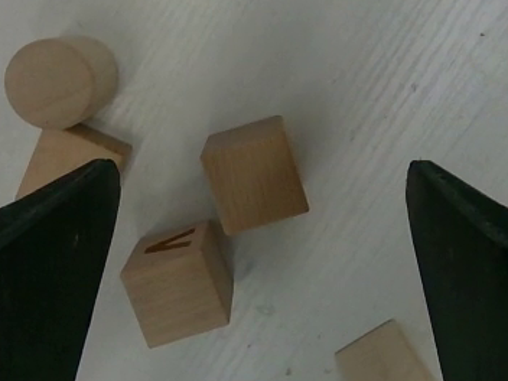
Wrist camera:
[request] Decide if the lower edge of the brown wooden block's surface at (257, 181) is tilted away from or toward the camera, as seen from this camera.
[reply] away
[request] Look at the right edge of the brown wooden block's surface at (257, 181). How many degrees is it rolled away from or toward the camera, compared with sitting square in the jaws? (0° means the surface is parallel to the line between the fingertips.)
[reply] toward by 7°
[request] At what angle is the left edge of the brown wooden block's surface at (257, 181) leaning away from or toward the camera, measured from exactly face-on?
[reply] away by 10°
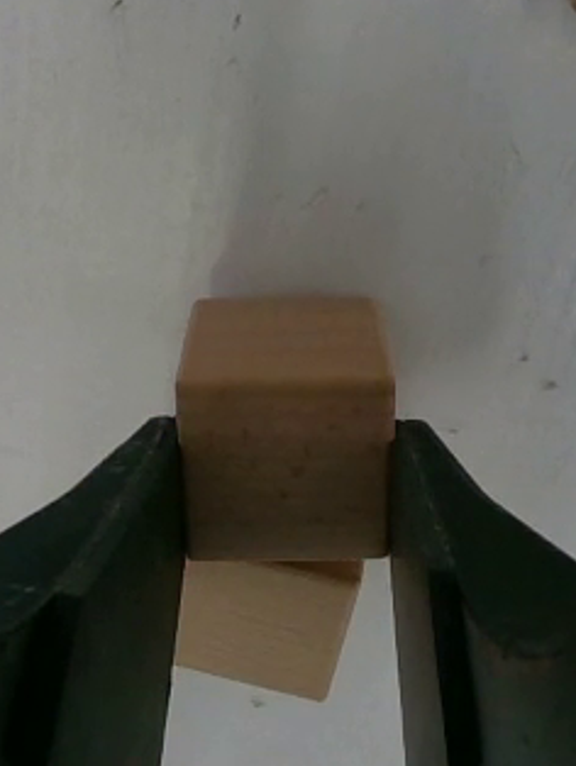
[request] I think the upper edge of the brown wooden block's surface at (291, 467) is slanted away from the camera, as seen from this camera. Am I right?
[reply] nope
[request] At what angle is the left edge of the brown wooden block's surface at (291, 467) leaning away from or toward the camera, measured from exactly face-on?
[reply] away by 8°
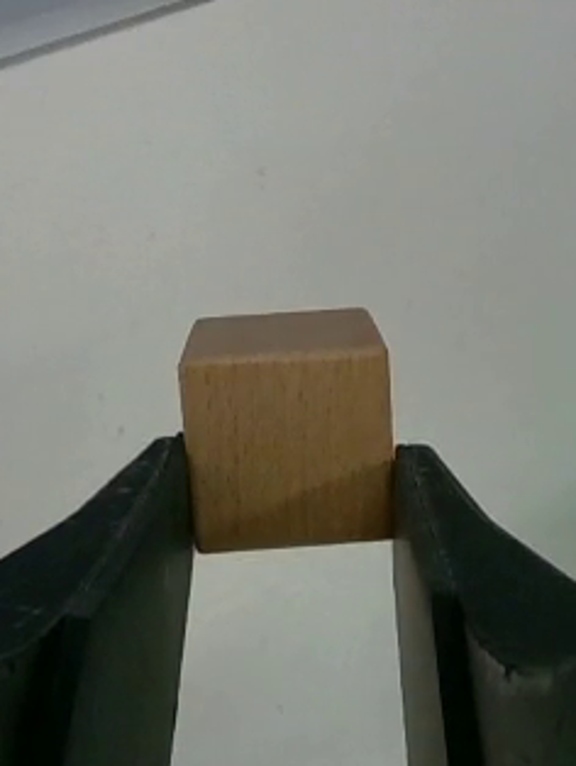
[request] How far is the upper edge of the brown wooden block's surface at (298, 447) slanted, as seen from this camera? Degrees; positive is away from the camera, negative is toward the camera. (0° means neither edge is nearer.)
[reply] -19
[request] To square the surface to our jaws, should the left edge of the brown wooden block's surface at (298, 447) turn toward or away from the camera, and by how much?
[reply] turn it away from the camera by 1°
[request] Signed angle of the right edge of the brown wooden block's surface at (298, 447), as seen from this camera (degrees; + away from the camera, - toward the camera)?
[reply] 0
